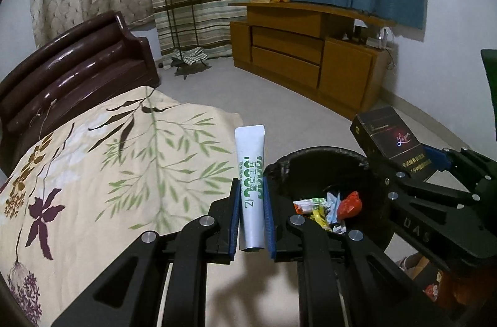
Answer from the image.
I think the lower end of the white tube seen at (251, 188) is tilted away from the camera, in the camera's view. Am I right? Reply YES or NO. NO
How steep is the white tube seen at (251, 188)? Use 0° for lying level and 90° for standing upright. 11 degrees
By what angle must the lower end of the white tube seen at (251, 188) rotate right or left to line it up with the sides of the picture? Turn it left by 2 degrees
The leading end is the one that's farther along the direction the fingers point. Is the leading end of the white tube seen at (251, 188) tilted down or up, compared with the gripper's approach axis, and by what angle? Up by 39 degrees
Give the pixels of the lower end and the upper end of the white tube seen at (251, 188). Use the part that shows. (253, 251) and (249, 125)
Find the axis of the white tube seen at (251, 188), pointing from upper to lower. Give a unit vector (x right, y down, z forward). (0.03, 0.89, -0.46)
